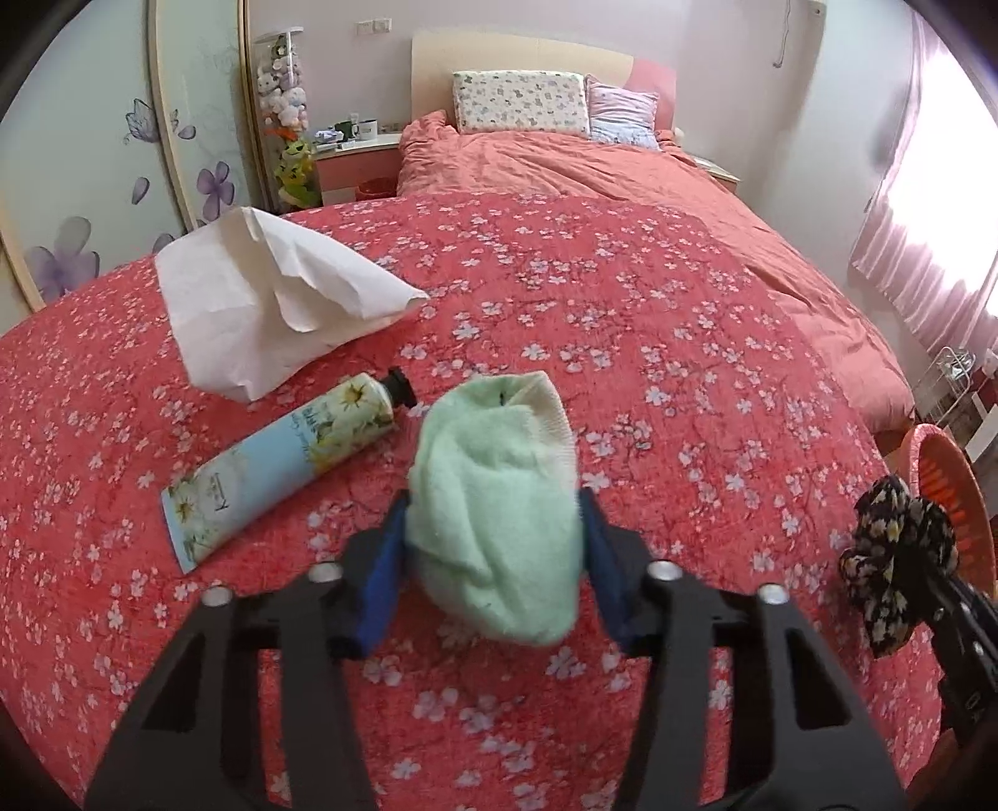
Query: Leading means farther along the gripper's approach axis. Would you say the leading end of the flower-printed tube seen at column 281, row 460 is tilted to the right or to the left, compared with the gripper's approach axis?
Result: to the right
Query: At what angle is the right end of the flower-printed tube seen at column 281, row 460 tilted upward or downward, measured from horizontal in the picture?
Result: 33 degrees upward
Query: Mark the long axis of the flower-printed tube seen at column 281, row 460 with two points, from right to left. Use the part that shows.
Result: column 407, row 382 and column 163, row 542
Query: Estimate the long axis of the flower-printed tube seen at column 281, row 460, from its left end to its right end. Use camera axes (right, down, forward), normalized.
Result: [0.80, -0.50, 0.32]
